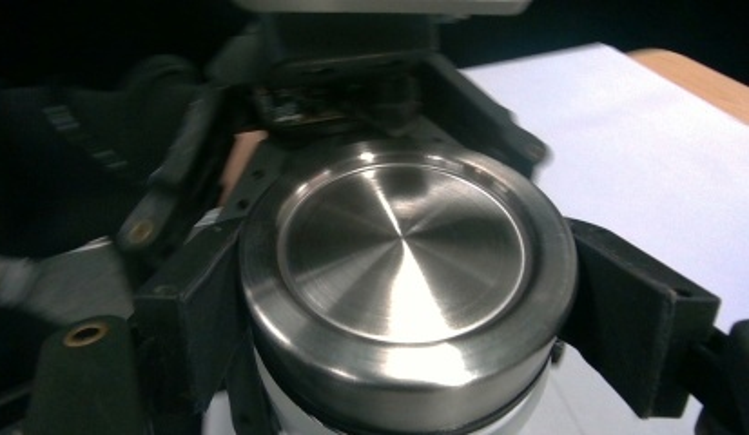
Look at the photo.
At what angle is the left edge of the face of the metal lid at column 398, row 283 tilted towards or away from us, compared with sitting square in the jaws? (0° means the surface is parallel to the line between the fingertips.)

1 deg away from us.

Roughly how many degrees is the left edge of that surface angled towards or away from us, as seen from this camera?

5 deg towards us.

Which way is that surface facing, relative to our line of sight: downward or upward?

Upward.

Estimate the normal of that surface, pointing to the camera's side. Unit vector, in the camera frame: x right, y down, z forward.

[0.02, -0.64, -0.76]

